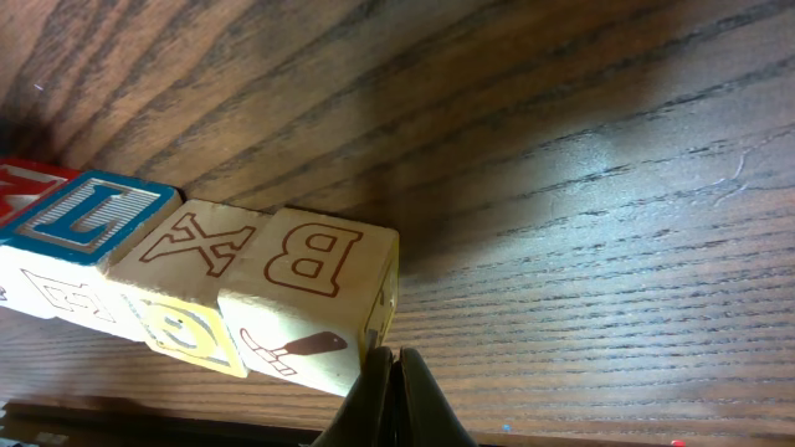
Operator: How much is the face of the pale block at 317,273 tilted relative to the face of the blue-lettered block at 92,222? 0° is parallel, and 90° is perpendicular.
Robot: 1°.
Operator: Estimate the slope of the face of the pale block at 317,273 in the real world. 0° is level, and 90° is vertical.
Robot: 89°.
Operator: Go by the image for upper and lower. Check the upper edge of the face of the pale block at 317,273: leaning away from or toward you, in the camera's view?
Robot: Away.
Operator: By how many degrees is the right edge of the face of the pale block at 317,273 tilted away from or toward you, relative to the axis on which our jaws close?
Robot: Away by 2°.
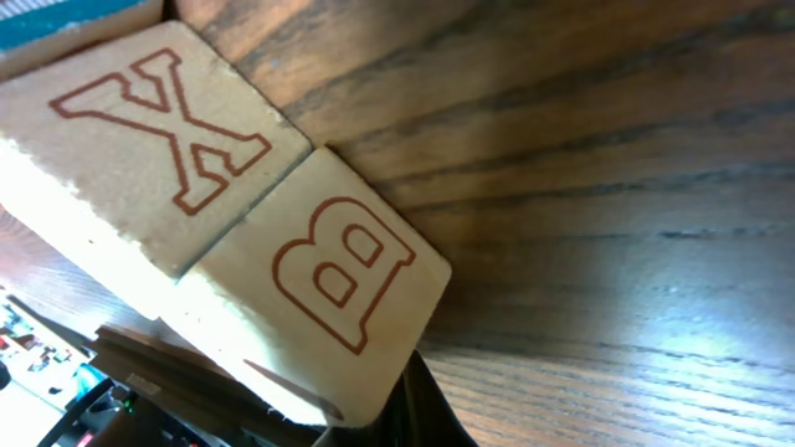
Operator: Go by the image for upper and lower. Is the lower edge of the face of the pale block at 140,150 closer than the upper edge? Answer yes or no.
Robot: Yes.
